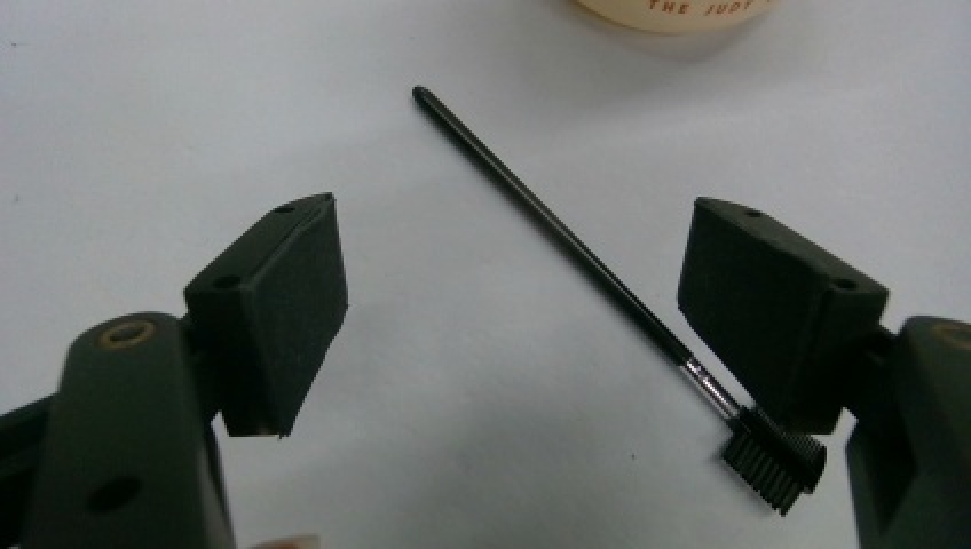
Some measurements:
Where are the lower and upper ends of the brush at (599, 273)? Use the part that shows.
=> (813, 491) and (416, 87)
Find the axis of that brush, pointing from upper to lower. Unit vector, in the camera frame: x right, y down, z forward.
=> x=0.69, y=0.72, z=-0.09
